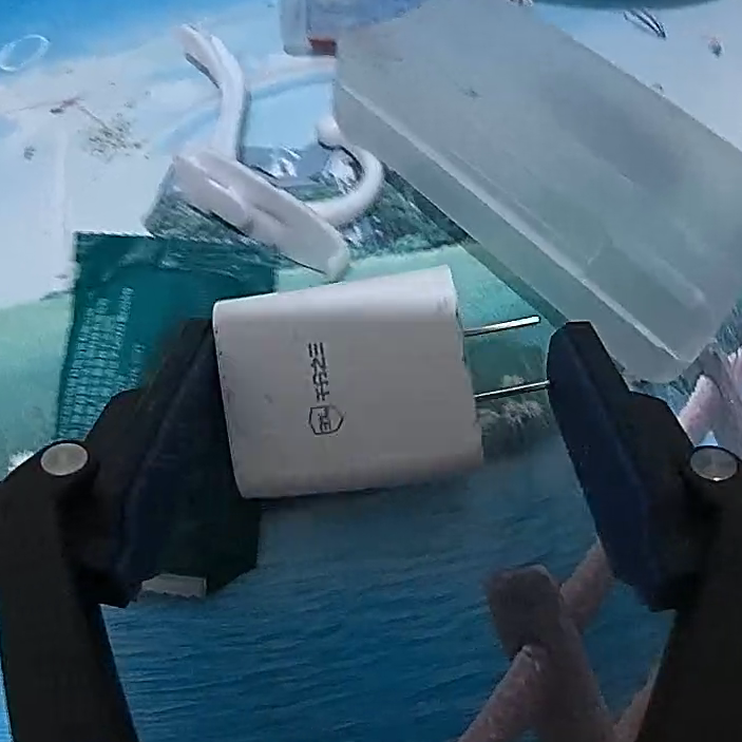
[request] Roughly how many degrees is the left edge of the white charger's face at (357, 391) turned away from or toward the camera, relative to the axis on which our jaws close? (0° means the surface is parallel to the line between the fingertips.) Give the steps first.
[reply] Normal (right, down, forward): (-0.07, -0.21, -0.98)
Line between the fingertips: (1.00, 0.01, 0.00)
Result: 4° away
